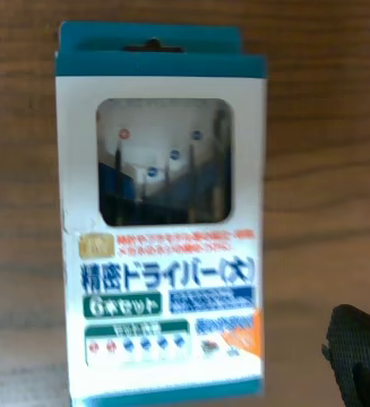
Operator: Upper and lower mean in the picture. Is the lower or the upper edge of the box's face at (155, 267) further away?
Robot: lower
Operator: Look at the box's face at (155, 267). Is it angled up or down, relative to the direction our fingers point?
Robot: up
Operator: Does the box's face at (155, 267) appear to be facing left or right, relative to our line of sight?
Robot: right
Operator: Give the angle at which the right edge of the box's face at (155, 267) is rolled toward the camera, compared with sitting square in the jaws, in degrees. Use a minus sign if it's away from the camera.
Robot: -8
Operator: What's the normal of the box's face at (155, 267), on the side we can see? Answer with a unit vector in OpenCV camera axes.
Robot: x=0.23, y=0.10, z=-0.97
